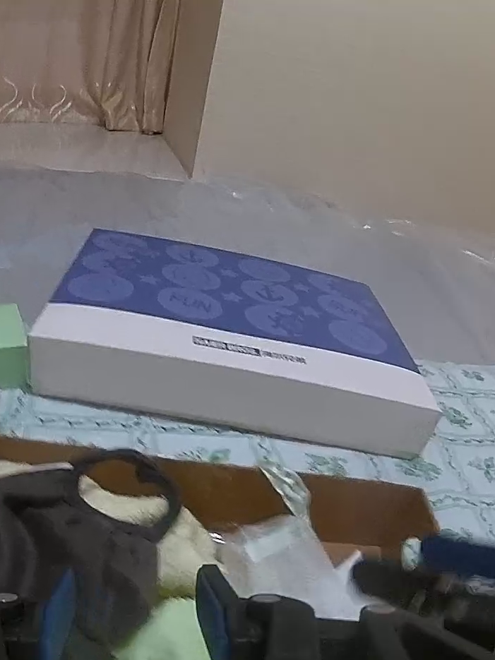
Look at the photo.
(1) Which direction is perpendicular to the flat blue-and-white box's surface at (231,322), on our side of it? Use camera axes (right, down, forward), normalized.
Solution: x=0.24, y=-0.86, z=-0.46
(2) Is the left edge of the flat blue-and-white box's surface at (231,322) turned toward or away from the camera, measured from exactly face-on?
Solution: Toward
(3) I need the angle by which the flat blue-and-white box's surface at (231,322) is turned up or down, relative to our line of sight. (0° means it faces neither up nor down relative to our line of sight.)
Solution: Up by 62 degrees
